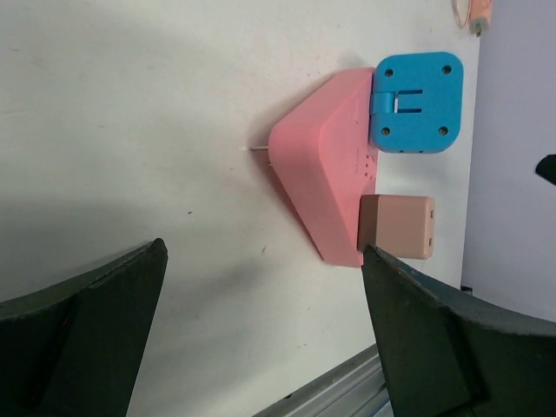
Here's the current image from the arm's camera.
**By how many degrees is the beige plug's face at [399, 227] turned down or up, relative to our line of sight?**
4 degrees down

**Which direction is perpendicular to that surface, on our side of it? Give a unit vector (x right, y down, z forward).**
(-0.38, 0.01, -0.93)

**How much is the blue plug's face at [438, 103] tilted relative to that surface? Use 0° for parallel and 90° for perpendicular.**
4 degrees

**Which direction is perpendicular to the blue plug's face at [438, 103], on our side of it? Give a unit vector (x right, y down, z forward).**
(-0.36, -0.06, -0.93)

